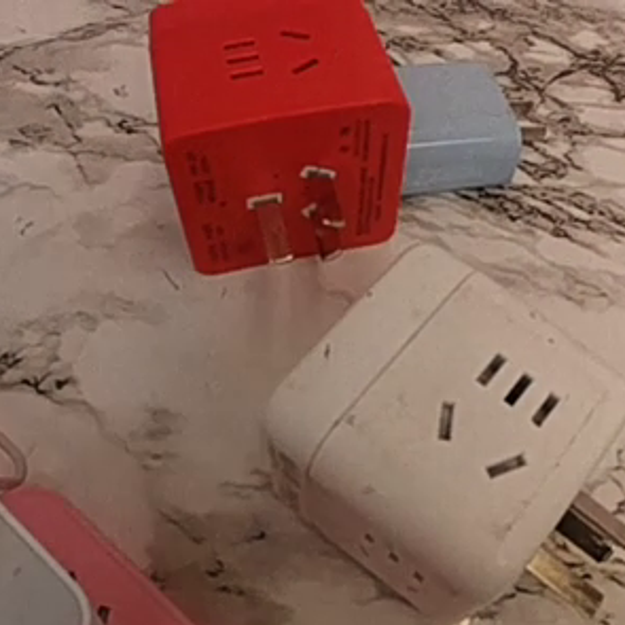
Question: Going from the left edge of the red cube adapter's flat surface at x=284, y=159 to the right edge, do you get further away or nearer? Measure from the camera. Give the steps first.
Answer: Normal (right, down, forward): x=0.21, y=0.83, z=-0.52
Result: Further away

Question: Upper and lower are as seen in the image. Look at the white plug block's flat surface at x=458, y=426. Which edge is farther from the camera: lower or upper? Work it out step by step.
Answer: Normal (right, down, forward): x=-0.02, y=-0.50, z=-0.86
Result: The upper edge

